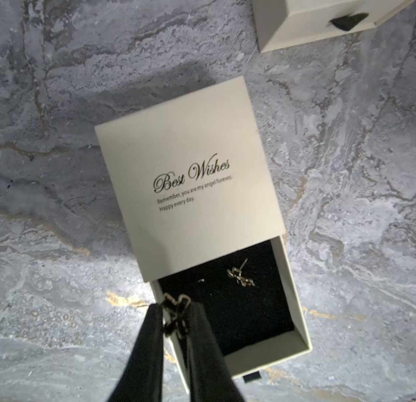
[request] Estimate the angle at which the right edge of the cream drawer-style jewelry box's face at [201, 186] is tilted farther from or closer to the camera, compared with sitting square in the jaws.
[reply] farther by 2 deg
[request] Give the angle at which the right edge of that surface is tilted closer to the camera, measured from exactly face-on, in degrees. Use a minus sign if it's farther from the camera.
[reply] -8
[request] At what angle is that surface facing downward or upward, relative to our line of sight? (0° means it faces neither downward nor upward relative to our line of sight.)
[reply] down by 2 deg
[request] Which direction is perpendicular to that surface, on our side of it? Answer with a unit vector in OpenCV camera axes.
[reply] [0.17, 0.09, -0.98]
